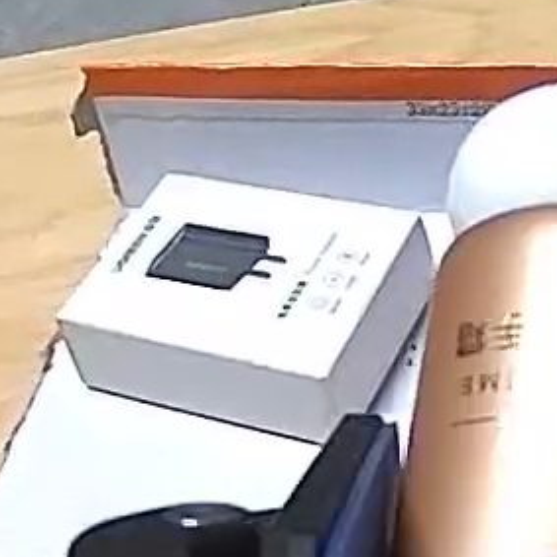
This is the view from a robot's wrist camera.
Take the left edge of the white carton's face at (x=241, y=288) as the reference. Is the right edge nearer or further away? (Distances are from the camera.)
Nearer
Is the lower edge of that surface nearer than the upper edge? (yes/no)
Yes
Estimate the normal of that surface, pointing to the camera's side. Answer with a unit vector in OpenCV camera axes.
(-0.23, -0.71, -0.67)
